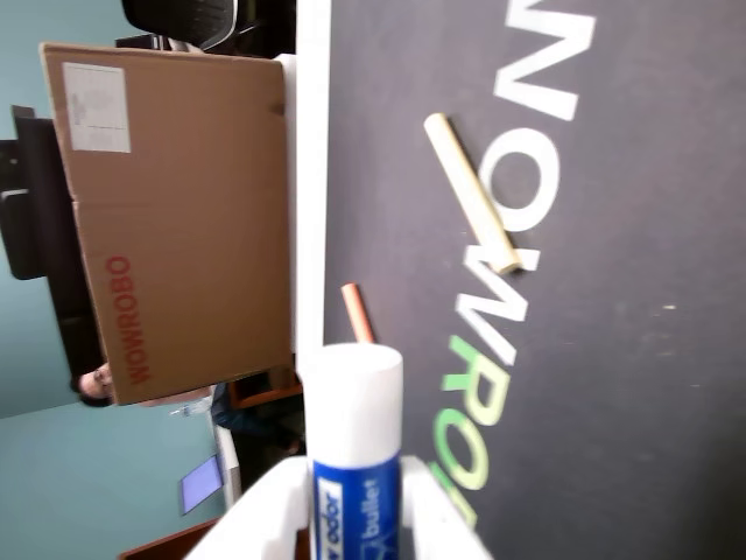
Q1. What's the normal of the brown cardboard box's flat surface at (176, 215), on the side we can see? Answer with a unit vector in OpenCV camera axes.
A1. [0.47, 0.34, -0.81]

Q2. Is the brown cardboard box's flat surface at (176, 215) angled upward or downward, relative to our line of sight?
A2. Down.

